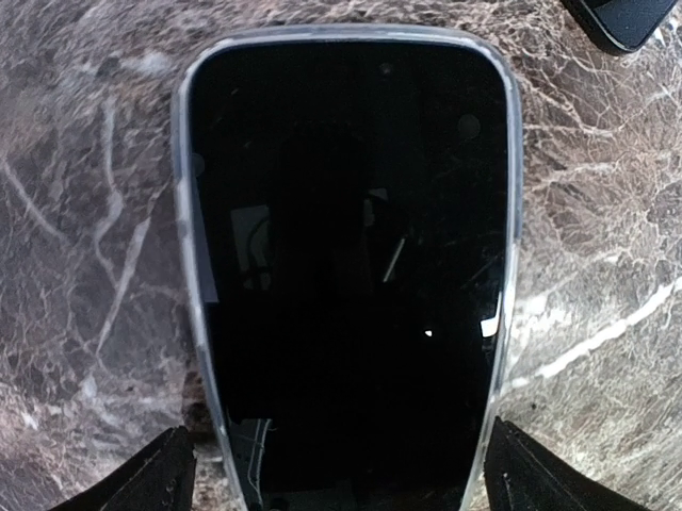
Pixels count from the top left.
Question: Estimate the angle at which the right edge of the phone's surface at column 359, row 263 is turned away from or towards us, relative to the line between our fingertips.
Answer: away from us by 3°

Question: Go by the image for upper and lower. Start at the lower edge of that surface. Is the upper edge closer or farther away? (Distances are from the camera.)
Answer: closer

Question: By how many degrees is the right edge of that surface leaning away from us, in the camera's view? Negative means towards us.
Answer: 7

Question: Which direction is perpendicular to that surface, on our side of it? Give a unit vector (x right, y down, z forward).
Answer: [0.07, 0.25, -0.97]

